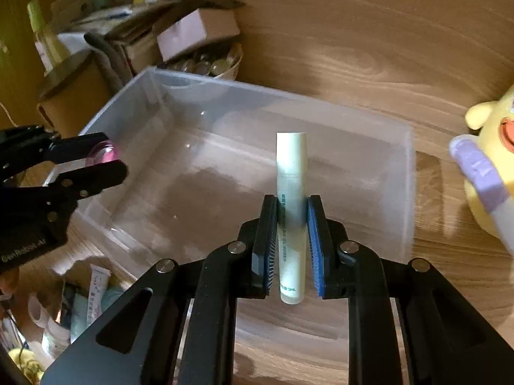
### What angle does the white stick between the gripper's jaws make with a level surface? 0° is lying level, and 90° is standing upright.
44 degrees

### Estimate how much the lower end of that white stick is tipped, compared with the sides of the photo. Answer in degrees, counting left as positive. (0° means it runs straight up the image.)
-1

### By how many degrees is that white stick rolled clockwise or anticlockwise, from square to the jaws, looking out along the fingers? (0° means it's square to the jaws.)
1 degree anticlockwise

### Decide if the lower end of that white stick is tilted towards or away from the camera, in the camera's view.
away from the camera

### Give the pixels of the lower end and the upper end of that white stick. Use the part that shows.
(293,304) and (290,132)

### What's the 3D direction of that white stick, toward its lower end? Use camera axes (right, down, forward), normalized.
x=0.04, y=0.96, z=0.27

